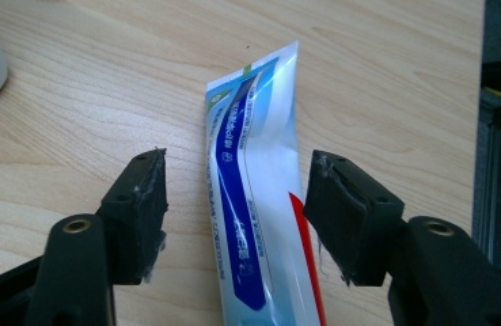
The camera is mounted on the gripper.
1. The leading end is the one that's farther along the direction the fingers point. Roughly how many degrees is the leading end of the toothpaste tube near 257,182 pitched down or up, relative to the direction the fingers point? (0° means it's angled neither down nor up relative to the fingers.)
up by 49 degrees
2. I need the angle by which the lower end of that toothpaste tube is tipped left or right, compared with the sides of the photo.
right by 5 degrees
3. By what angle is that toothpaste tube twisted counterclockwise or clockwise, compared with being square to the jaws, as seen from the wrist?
counterclockwise by 2 degrees
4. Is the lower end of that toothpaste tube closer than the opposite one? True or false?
true
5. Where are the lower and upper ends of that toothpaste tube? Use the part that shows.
270,325 and 245,49
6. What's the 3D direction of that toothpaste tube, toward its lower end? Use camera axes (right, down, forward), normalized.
(0.07, 0.92, -0.39)
